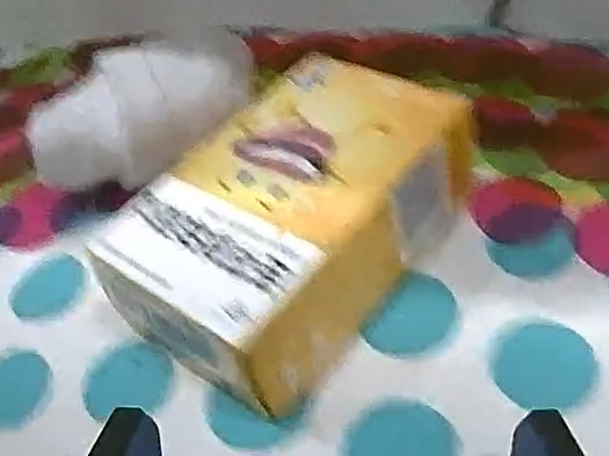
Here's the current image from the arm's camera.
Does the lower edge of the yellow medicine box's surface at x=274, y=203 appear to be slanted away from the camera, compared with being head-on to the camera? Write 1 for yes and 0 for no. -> 0
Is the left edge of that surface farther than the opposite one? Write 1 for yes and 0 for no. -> 1
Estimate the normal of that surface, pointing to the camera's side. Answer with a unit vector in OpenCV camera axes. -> [-0.18, -0.68, -0.71]
